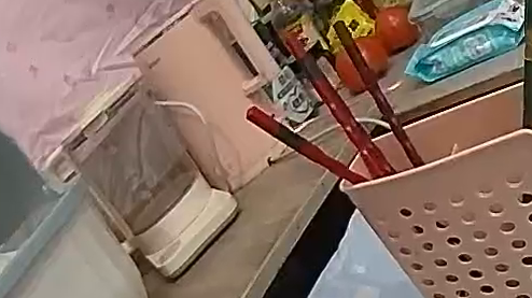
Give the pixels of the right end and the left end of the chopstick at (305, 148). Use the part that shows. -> (364, 185) and (247, 109)
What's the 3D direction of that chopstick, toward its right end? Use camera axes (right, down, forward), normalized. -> x=0.83, y=0.49, z=0.26
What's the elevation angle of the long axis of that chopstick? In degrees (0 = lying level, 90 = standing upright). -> 69 degrees
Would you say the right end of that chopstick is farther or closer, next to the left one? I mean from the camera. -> Farther
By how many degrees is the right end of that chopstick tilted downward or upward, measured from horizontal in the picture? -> Downward by 33 degrees
